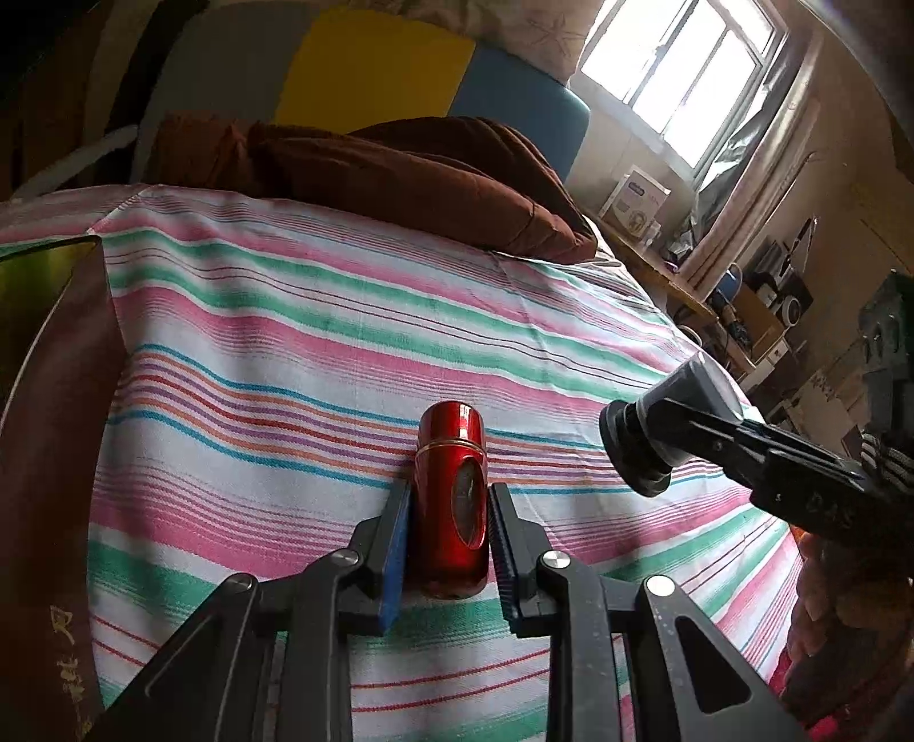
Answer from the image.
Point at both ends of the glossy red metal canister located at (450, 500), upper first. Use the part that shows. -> (452, 401) and (449, 598)
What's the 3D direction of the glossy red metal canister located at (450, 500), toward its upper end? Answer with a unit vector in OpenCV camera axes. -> (0.00, -0.74, 0.68)
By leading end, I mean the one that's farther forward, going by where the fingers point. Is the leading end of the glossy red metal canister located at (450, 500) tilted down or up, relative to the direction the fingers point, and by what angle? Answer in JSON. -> {"direction": "up", "degrees": 36}
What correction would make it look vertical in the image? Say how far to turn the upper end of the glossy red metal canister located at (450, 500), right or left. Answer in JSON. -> {"turn": "left", "degrees": 1}
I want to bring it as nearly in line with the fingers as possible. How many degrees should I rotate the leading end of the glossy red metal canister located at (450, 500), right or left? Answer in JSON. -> {"turn": "left", "degrees": 1}
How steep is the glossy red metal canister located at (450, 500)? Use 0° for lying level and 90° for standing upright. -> 5°
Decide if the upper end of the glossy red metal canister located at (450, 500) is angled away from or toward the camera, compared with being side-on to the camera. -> Away
